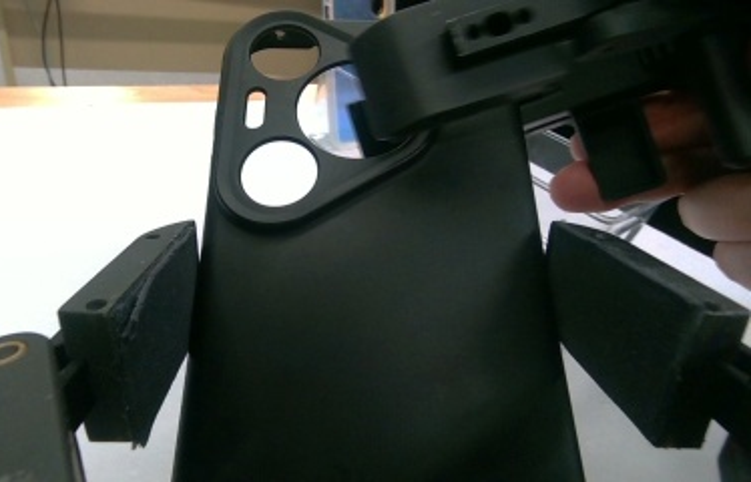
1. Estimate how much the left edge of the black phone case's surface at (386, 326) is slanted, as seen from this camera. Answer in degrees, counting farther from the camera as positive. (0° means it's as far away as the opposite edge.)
-5
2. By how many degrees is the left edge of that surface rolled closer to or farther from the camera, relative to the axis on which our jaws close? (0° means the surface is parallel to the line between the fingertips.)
farther from the camera by 3 deg
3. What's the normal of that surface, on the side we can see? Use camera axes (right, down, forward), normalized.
(0.06, -0.28, -0.96)
